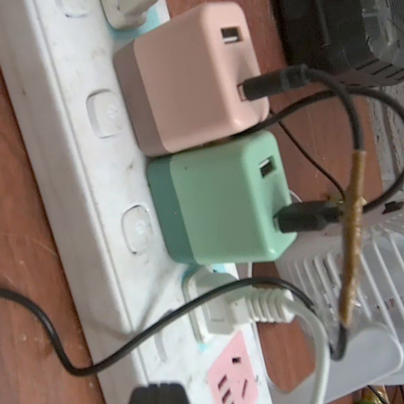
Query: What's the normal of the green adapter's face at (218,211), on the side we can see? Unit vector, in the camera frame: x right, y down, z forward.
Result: [-0.48, 0.34, -0.81]
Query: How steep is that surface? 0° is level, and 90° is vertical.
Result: 87 deg
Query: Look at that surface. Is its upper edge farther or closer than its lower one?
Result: Closer
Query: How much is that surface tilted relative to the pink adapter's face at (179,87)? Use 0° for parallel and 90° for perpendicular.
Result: 1 deg
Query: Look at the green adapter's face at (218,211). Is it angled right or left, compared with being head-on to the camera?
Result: Left
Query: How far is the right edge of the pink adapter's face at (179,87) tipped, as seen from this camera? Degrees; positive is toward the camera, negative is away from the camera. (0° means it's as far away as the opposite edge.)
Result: 33
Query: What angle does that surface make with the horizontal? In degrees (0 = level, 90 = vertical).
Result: 88 deg
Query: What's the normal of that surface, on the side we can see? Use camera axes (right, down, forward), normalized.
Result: [-0.50, 0.33, -0.80]
